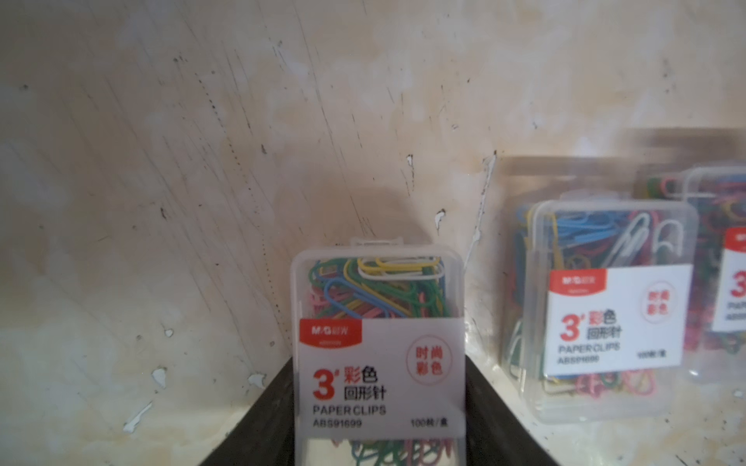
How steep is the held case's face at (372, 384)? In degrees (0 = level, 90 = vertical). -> 9 degrees
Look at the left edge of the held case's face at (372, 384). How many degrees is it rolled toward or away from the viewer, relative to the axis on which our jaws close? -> 0 degrees
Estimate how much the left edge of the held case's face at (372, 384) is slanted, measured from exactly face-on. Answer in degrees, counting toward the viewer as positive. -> 0
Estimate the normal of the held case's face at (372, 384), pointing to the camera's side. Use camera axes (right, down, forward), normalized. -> x=-0.01, y=0.03, z=-1.00
